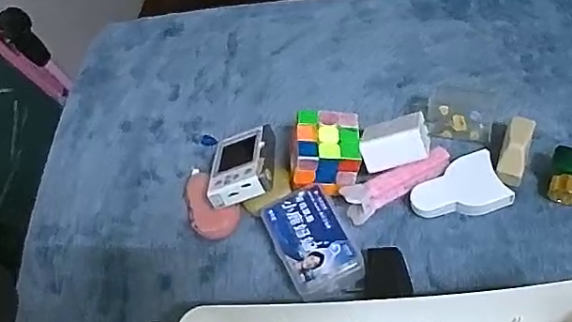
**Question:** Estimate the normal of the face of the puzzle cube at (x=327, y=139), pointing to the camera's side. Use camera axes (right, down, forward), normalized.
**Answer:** [0.10, -0.60, -0.80]

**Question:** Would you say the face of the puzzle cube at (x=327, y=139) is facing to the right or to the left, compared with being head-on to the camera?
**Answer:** To the right.

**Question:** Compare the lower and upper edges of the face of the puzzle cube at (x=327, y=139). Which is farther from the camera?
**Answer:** The upper edge.

